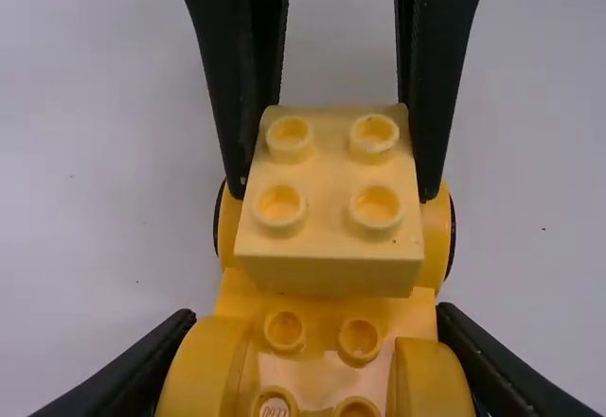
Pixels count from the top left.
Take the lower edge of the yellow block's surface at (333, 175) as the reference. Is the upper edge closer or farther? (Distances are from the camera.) farther
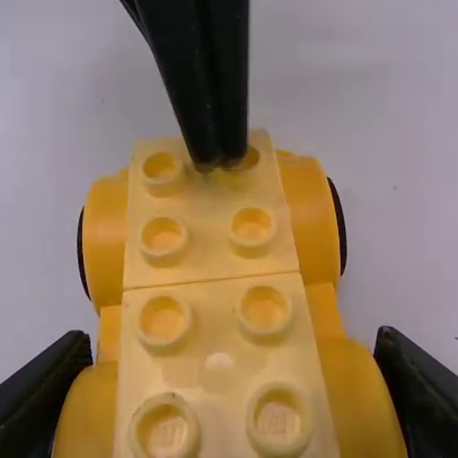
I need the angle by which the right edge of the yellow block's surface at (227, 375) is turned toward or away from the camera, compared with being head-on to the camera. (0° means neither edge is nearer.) toward the camera by 4 deg
